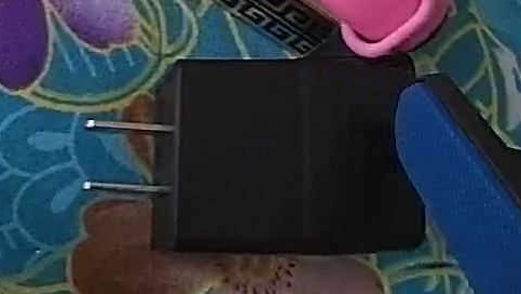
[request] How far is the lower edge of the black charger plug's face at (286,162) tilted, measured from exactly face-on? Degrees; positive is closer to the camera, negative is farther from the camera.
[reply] 5
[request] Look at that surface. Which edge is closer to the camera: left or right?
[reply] The left edge
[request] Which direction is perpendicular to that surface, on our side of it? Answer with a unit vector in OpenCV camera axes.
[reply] x=0.28, y=-0.11, z=-0.96
